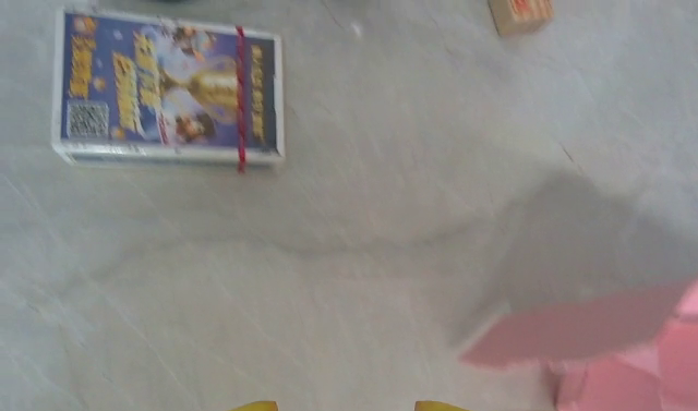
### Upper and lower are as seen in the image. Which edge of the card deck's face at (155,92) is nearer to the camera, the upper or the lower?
lower

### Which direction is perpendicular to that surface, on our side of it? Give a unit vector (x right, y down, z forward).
x=0.28, y=-0.24, z=-0.93

